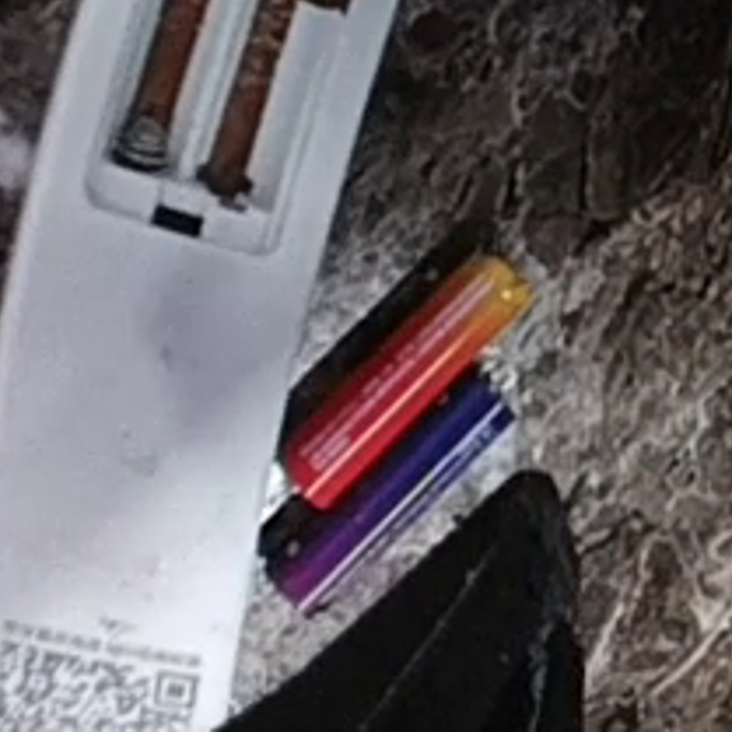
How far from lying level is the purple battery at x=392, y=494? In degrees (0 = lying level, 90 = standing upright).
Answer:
2°
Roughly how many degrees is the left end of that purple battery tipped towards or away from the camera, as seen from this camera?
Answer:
7° away
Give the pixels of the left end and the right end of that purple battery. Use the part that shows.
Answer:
x=283, y=591 and x=500, y=397
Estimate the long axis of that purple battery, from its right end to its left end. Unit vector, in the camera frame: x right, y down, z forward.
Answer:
x=-0.75, y=0.66, z=0.06
